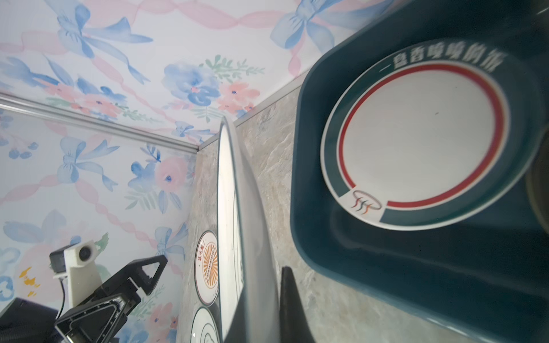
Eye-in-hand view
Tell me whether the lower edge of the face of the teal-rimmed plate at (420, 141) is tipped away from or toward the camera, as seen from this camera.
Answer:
toward
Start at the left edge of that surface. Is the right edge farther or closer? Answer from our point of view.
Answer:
closer
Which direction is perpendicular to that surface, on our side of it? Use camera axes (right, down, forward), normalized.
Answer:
x=-0.78, y=-0.18, z=-0.60
